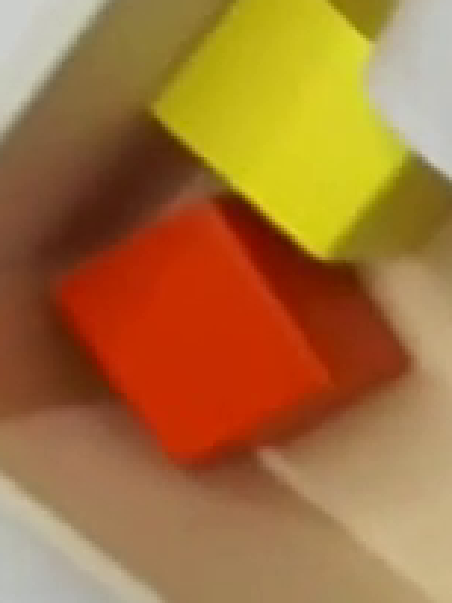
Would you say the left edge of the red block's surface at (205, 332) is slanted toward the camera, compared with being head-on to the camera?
No
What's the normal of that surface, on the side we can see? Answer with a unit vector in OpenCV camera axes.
[-0.41, 0.10, -0.91]
